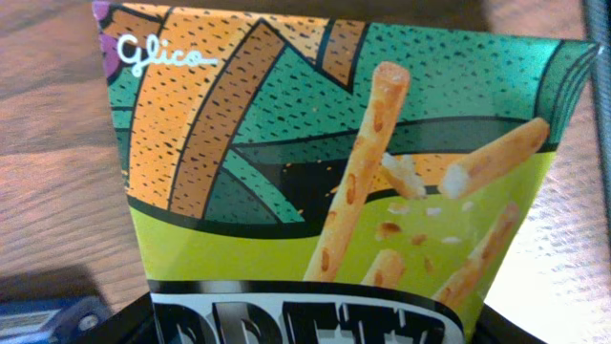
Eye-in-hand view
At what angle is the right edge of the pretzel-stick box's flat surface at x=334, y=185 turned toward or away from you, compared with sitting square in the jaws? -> 1° toward me
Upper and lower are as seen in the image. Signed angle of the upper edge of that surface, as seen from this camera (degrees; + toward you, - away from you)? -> 13
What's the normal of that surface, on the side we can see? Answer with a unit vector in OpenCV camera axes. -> [-0.02, 0.19, -0.98]
